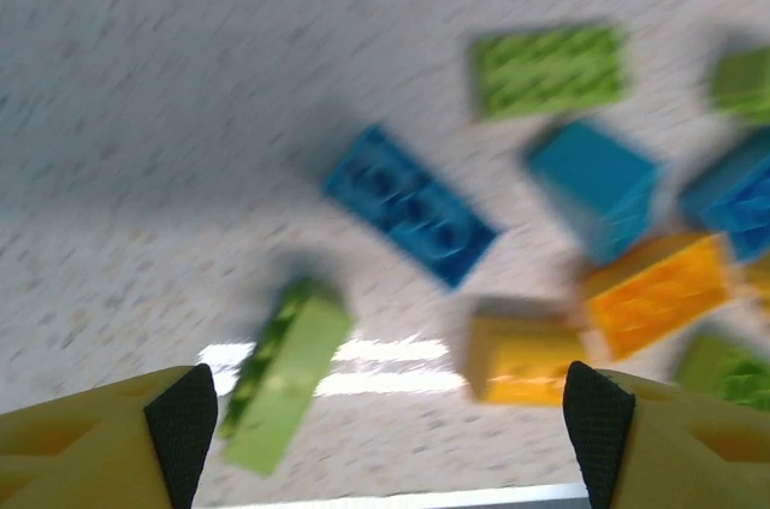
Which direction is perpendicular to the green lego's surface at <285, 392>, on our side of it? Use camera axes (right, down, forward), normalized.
(0.15, 0.15, -0.98)

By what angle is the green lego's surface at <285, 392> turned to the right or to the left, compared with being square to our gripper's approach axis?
to the right by 10 deg

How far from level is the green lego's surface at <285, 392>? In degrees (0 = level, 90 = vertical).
2 deg

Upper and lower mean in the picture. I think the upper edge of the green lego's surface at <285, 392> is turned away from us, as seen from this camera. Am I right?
no

